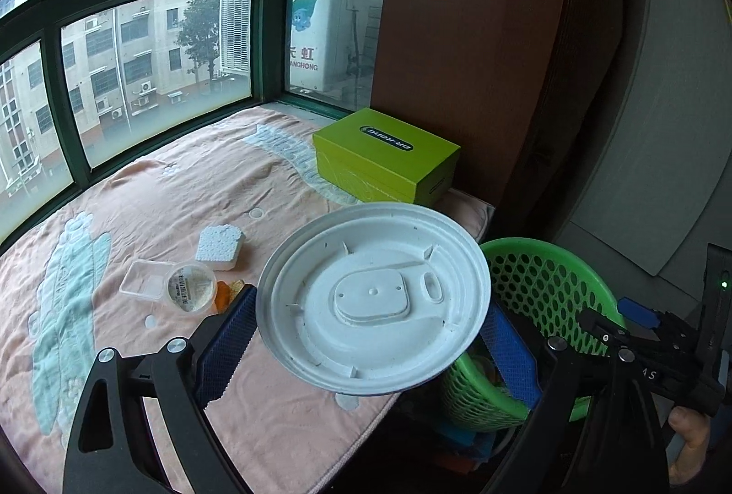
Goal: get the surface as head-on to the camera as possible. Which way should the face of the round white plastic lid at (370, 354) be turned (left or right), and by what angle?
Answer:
turn it right by 7 degrees
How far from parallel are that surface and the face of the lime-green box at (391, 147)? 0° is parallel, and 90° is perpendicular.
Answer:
10 degrees
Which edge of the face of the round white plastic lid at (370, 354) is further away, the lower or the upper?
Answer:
the upper edge
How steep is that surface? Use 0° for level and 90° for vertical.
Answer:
16 degrees
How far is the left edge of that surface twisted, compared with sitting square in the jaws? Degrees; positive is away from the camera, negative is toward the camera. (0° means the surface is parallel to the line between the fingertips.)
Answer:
9
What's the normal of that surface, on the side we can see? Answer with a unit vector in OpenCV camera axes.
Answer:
[-0.14, -0.53, -0.83]
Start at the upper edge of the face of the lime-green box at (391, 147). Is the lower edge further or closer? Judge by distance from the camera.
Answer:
closer
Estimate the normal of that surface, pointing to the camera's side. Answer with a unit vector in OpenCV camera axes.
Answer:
[0.00, -0.61, -0.79]
